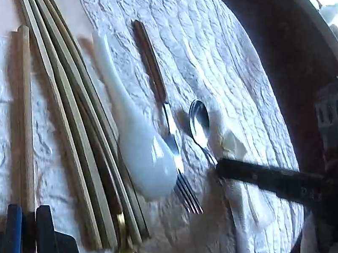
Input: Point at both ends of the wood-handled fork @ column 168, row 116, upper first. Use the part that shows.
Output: column 134, row 19 and column 187, row 216
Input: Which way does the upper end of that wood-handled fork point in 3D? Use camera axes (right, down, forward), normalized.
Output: [-0.22, -0.87, 0.44]
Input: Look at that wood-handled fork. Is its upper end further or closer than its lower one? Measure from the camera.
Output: Further
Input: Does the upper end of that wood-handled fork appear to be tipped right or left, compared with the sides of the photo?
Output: Left
